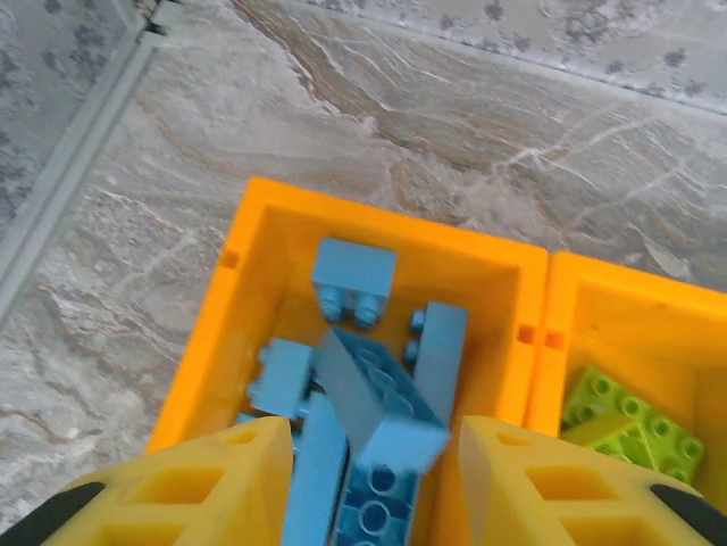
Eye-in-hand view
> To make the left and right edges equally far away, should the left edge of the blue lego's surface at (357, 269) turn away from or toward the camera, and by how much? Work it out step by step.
Normal (right, down, forward): (0.02, -0.31, -0.95)
Result: 0 deg
